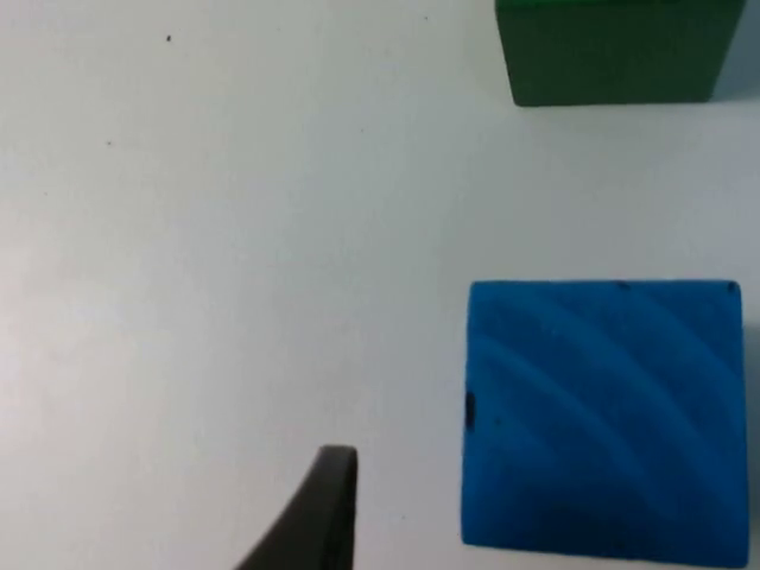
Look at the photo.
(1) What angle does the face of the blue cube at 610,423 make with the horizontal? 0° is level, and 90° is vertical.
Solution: 1°
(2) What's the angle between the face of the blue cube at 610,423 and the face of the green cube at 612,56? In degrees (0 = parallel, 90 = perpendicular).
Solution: 89°
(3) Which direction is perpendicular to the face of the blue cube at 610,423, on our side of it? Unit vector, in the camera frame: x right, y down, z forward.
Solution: (-0.29, -0.22, -0.93)
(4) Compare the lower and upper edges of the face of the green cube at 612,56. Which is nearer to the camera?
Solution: the upper edge
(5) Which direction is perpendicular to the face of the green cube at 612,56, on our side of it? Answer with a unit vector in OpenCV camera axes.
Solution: (-0.11, 0.98, -0.18)
